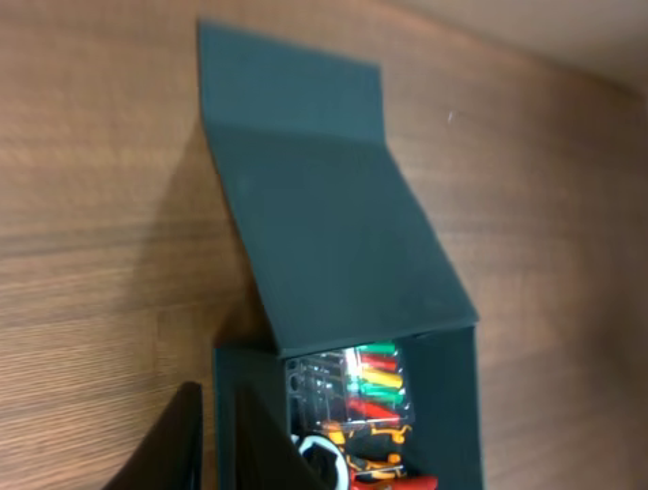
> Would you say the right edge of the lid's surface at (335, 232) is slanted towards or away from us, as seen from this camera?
away from us
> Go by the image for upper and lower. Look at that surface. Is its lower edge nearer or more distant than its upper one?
nearer
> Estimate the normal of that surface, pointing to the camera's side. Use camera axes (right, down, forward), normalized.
x=0.58, y=-0.50, z=-0.65
